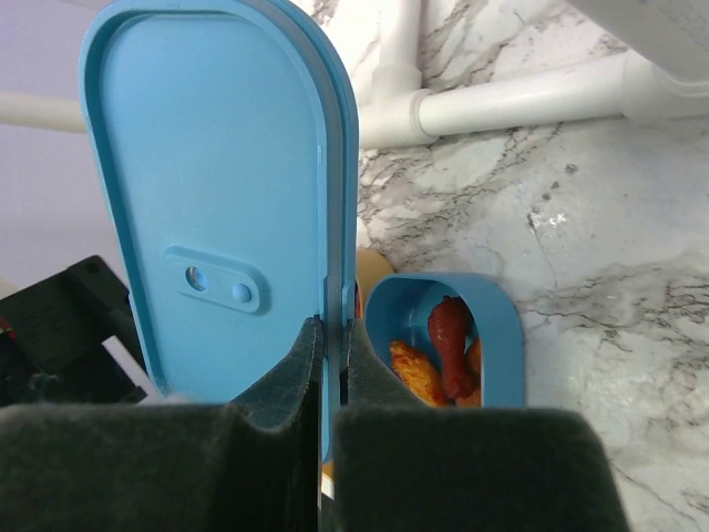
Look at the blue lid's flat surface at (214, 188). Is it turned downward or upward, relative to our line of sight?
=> Downward.
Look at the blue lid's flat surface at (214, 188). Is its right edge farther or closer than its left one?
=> Closer.
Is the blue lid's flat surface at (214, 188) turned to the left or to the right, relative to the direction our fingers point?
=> To the left.
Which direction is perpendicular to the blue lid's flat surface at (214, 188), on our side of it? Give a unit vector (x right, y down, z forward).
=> [-0.41, 0.40, -0.82]
